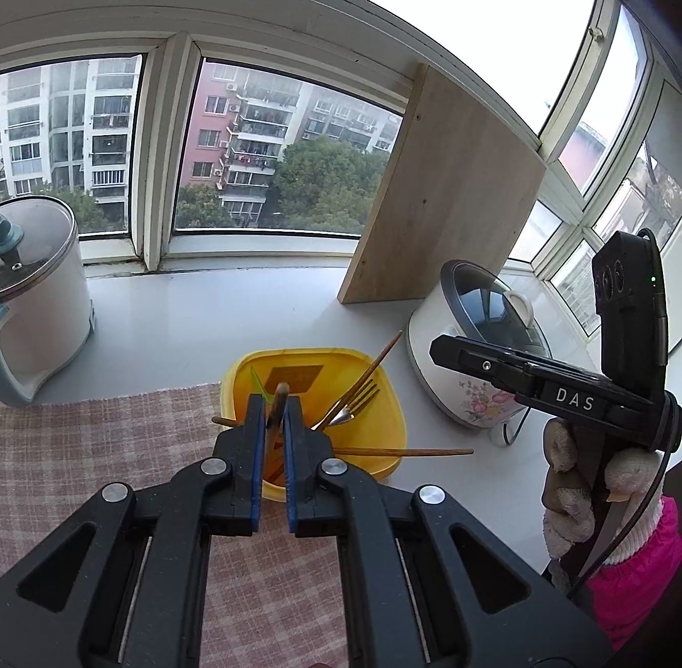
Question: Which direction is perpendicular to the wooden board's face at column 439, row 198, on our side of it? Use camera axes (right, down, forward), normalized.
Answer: [0.50, 0.68, -0.54]

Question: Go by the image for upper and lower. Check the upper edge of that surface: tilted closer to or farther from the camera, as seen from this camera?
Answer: Closer to the camera

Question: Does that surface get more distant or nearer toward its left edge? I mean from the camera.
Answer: Nearer

